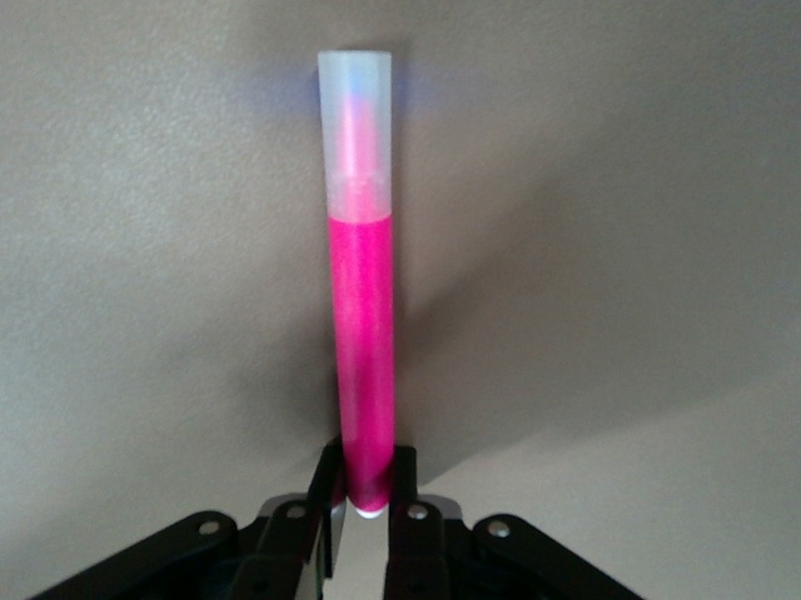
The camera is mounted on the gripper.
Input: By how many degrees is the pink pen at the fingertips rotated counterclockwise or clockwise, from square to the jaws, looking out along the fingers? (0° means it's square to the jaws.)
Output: 0°
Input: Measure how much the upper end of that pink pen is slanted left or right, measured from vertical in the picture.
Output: Left by 3°
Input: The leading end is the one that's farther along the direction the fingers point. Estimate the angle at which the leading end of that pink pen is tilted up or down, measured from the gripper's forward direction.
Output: Down by 71°
